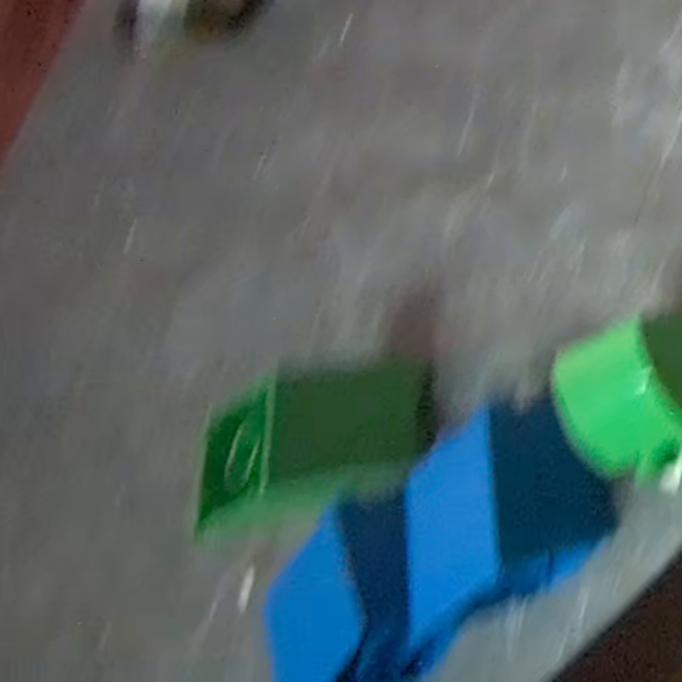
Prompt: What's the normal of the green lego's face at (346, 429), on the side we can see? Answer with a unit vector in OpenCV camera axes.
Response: x=0.47, y=-0.32, z=-0.82

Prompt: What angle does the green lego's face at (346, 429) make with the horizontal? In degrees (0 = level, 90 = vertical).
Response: 88°

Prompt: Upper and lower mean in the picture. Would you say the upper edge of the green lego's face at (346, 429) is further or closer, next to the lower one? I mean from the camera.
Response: further

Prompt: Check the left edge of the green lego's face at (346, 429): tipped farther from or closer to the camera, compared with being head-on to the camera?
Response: closer

